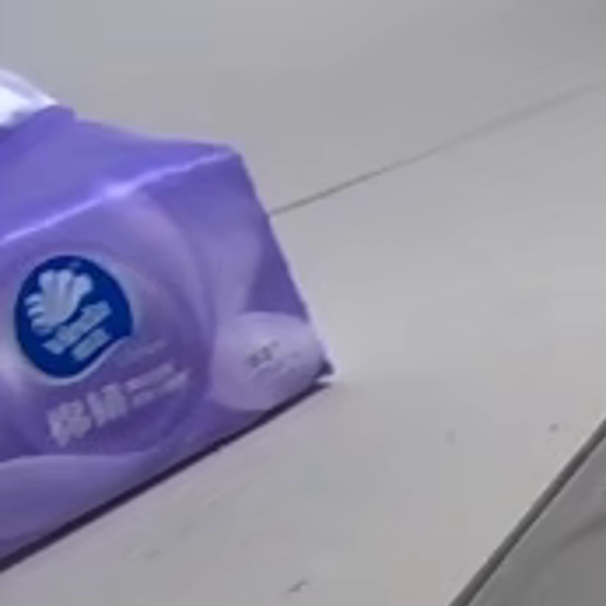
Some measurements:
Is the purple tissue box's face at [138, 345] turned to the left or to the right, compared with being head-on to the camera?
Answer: right
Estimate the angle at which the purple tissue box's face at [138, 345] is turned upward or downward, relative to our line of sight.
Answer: down by 4 degrees
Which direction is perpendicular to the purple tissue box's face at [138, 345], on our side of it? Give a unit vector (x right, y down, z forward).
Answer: [0.68, 0.05, -0.73]
